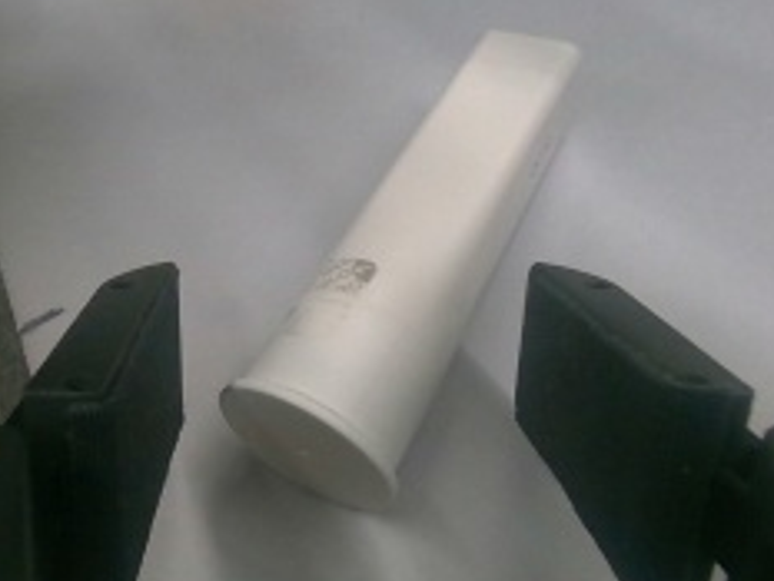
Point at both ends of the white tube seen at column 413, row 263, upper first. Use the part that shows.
column 546, row 33 and column 288, row 478

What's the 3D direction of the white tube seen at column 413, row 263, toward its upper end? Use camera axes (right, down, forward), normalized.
x=0.41, y=-0.71, z=0.57

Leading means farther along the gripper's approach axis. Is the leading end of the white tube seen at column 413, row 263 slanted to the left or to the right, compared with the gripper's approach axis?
To the right

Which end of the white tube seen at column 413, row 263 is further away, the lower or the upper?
The upper end

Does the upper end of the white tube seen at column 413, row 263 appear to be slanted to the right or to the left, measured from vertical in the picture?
To the right

